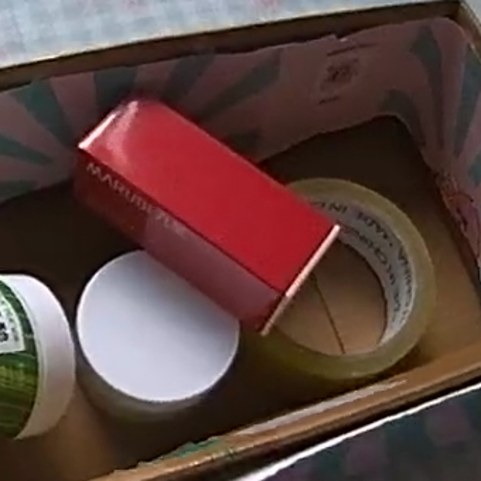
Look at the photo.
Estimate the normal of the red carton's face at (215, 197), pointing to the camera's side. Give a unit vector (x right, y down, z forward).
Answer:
x=0.19, y=-0.43, z=-0.88
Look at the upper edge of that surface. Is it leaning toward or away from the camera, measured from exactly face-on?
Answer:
Away from the camera
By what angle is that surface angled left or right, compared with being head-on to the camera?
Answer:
Right by 11 degrees
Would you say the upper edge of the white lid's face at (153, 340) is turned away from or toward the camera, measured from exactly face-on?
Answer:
Away from the camera
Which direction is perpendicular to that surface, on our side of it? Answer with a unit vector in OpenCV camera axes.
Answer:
x=0.20, y=-0.43, z=-0.88
